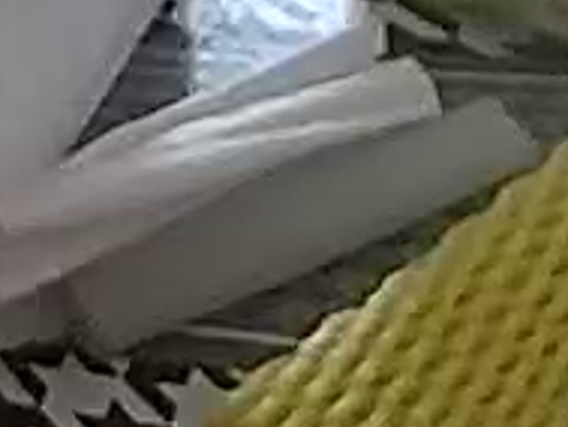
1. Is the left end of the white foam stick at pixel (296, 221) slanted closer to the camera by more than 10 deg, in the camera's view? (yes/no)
Yes.
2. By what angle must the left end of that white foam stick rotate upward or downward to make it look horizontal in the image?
Turn it up by 23 deg.
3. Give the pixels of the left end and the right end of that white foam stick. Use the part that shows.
(69, 313) and (521, 121)
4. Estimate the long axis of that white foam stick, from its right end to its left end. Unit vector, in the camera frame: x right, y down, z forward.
x=-0.80, y=0.35, z=-0.49
